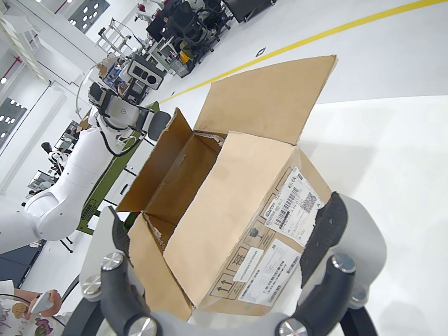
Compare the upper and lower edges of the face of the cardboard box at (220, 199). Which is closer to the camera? The lower edge
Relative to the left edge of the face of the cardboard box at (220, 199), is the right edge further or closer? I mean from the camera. Closer
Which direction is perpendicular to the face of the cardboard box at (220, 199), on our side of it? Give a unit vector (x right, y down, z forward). (-0.65, -0.46, -0.60)
